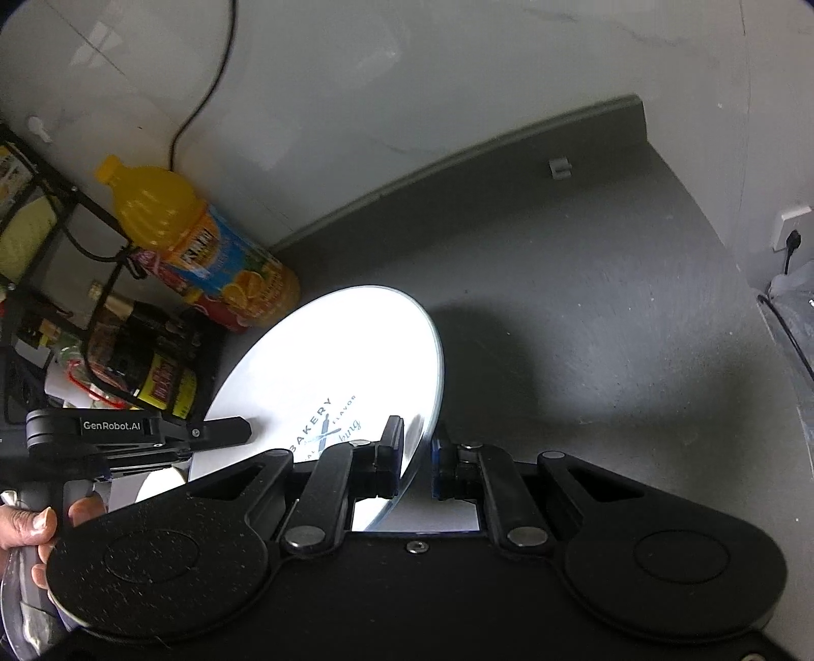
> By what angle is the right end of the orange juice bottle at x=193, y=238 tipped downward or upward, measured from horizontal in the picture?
down by 38 degrees
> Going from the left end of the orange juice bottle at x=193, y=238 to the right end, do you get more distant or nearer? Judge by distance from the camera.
more distant
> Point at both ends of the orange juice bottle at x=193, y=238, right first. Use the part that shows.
x=290, y=312 and x=101, y=162
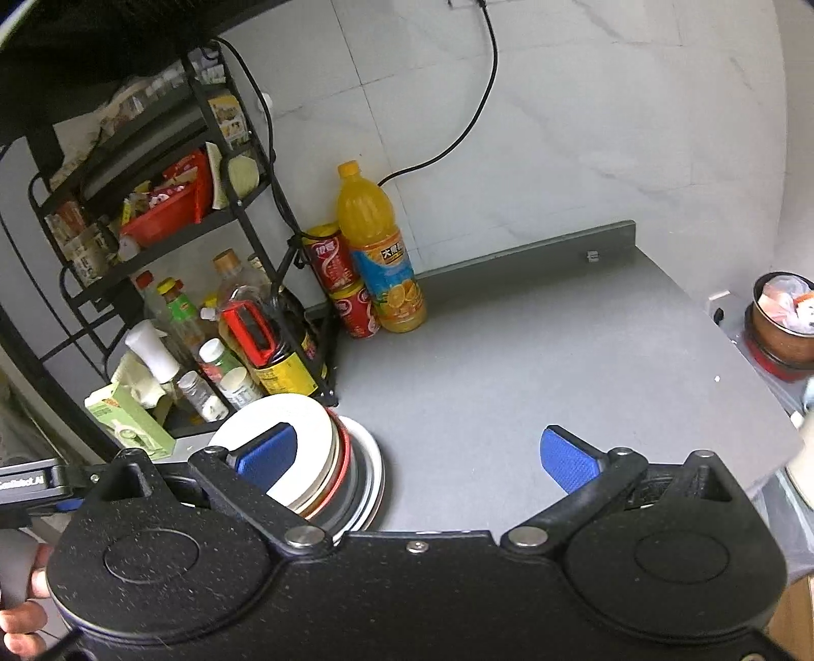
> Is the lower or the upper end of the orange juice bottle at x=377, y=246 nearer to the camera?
upper
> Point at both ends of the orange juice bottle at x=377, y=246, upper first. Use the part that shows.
x=347, y=162 and x=407, y=331
